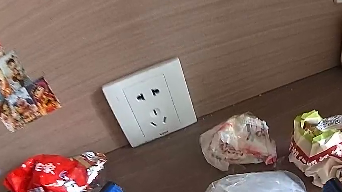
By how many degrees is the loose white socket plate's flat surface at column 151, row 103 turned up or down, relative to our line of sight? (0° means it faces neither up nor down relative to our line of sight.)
Down by 29 degrees.
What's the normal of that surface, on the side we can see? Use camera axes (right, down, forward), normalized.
(0.21, 0.45, -0.87)
